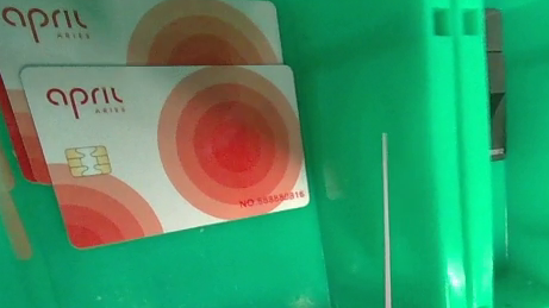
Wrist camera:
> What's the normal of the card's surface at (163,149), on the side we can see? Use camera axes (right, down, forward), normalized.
x=0.39, y=-0.01, z=-0.92
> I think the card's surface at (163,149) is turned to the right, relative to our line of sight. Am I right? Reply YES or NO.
YES
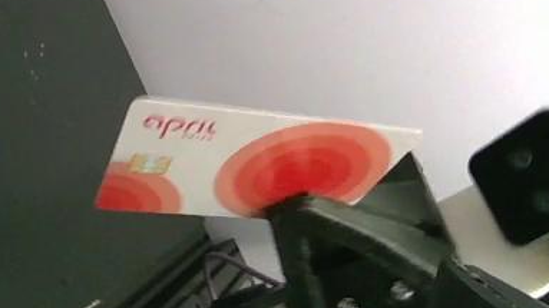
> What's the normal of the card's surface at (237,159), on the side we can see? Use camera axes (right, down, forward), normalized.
x=0.25, y=0.79, z=-0.57
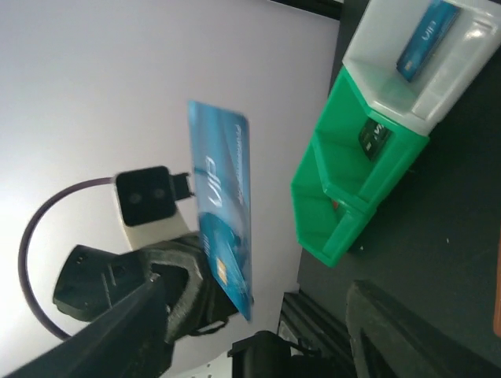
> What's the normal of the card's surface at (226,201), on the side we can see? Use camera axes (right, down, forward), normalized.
x=-0.85, y=0.21, z=-0.49
